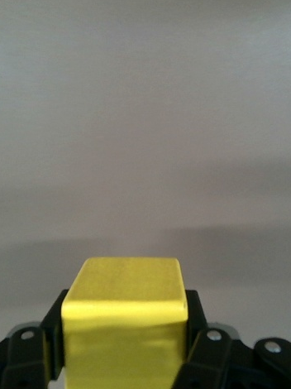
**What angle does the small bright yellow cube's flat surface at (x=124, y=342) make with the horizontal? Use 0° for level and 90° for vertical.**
3 deg

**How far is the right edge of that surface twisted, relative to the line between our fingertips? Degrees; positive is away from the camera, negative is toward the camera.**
1

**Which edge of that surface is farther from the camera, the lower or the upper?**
lower

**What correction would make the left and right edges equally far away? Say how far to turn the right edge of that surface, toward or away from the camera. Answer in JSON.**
{"turn": "away", "degrees": 4}

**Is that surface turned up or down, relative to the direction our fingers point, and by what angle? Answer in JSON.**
{"direction": "down", "degrees": 4}

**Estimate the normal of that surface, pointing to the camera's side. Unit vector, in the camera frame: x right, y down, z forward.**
x=0.00, y=0.20, z=-0.98

